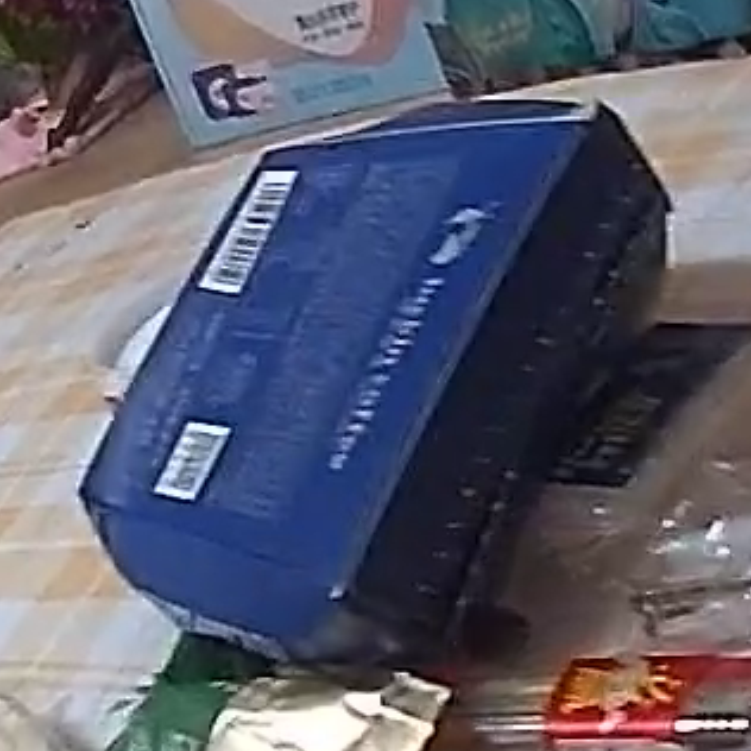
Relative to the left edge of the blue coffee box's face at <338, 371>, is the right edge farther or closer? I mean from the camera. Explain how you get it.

Normal (right, down, forward): x=-0.75, y=-0.47, z=-0.47
Result: Closer

